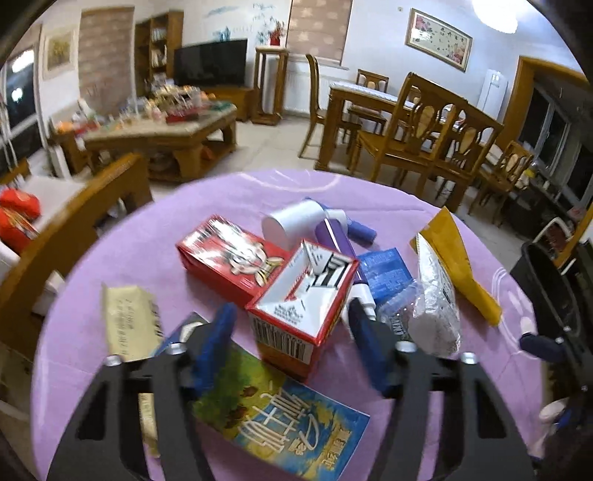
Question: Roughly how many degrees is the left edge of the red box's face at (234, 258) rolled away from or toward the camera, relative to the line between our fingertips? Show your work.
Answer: Normal (right, down, forward): (0.13, -0.71, -0.70)
Line between the fingertips: (1.00, 0.01, 0.03)
Result: toward by 6 degrees

